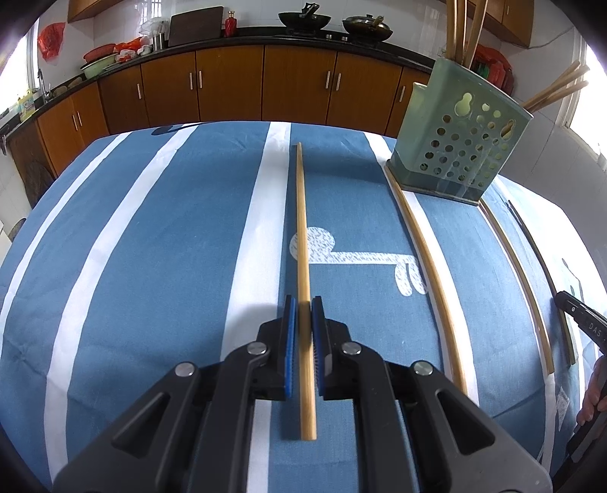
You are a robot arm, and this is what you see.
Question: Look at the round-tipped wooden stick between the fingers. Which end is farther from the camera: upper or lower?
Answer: upper

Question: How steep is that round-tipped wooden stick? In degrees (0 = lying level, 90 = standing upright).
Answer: 1°

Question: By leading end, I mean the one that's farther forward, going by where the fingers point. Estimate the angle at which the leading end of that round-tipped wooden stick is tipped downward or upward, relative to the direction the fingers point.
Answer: up by 35°

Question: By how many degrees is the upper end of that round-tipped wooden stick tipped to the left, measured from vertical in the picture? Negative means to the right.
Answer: 2

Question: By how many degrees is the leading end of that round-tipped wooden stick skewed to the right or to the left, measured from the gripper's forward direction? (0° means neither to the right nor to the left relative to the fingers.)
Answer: left by 2°

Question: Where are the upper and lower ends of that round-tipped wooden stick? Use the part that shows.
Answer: (298, 142) and (308, 440)

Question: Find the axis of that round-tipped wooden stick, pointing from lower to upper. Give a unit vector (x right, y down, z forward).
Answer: x=-0.03, y=-0.76, z=0.64

